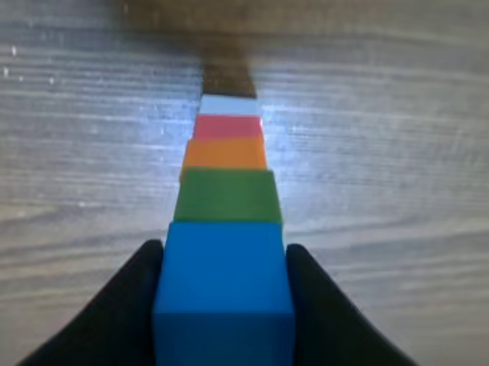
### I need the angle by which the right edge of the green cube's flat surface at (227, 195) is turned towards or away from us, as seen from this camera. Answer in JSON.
{"direction": "away", "degrees": 1}

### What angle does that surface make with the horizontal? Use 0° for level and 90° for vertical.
90 degrees

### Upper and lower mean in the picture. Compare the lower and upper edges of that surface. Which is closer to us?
lower

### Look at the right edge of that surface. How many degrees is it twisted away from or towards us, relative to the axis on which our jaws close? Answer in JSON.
{"direction": "towards", "degrees": 1}

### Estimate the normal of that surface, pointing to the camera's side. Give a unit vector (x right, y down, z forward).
(0.03, -0.89, -0.46)

